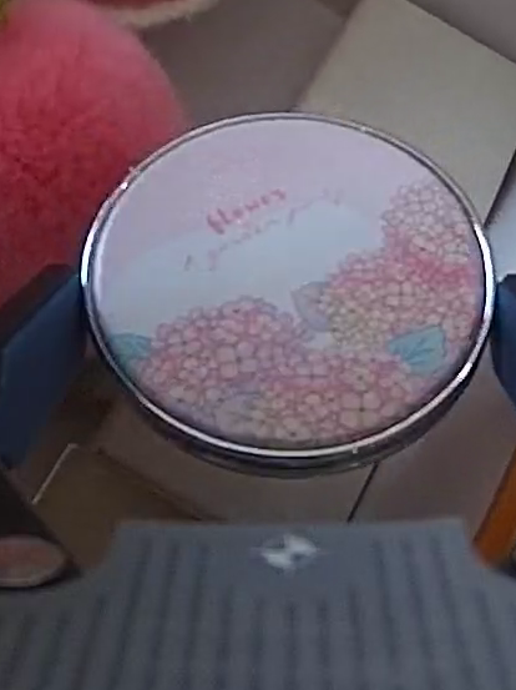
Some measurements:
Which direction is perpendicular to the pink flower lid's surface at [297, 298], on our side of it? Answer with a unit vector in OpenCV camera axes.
[-0.02, -0.41, -0.91]
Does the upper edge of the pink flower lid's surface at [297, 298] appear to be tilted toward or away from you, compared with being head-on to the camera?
Away from me.
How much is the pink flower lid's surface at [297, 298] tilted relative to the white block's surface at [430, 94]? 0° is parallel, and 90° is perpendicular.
17°.
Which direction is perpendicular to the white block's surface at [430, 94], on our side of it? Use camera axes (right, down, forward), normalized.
[0.15, -0.17, -0.97]
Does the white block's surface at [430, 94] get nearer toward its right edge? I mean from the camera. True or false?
False.
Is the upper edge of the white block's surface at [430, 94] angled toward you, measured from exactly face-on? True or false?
False.
